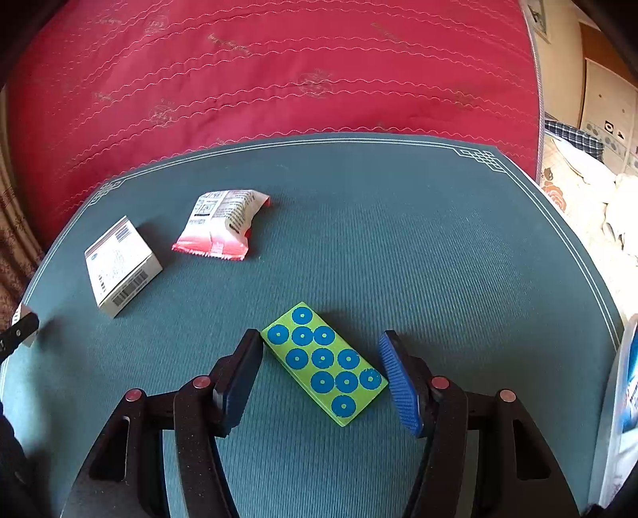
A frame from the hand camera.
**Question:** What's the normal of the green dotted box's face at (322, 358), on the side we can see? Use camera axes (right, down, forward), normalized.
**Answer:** x=-0.02, y=-0.59, z=-0.81

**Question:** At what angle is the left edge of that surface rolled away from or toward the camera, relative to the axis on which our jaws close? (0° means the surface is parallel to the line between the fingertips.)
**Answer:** away from the camera by 1°

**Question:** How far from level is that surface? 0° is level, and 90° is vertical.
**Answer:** 6°

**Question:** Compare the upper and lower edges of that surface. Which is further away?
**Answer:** the upper edge

